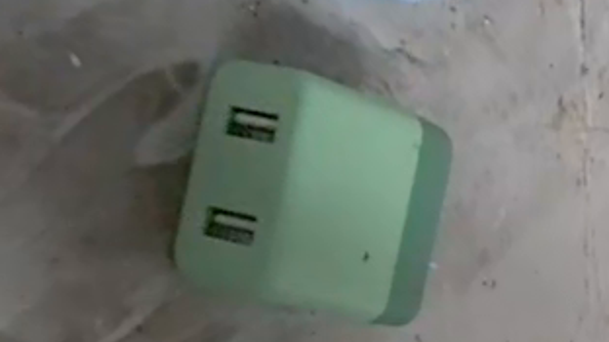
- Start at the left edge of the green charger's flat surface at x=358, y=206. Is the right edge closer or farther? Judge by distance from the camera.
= farther
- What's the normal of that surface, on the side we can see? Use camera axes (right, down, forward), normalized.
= x=0.69, y=0.13, z=-0.72
